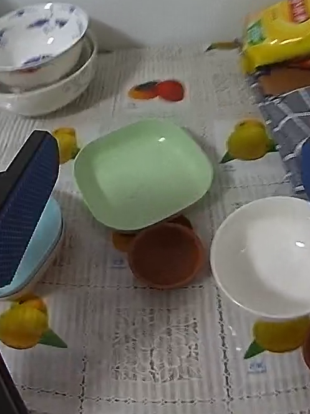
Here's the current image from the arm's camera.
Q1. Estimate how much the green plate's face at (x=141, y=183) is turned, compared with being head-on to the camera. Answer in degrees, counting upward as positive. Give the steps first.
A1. Normal (right, down, forward): (-0.09, -0.54, -0.84)
Result: 36

